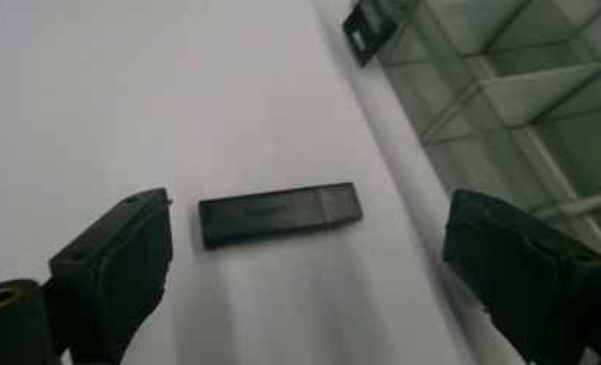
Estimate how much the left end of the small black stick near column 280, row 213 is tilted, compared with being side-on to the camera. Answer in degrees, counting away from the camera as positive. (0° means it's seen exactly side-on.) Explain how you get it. Ends: left column 200, row 224; right column 360, row 201
Axis, right to left (right, down, forward): [-0.95, 0.12, -0.28]
Result: -13
